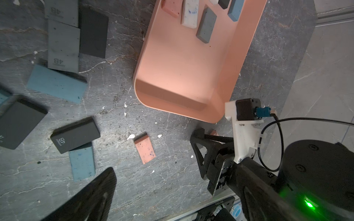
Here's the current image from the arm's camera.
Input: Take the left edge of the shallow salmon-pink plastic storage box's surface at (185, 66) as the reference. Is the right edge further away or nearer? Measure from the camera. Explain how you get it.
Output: Normal (right, down, forward): (0.52, 0.30, -0.80)
Result: further away
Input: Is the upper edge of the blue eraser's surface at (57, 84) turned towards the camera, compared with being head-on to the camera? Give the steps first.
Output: Normal (right, down, forward): (0.52, 0.32, -0.79)
Result: yes
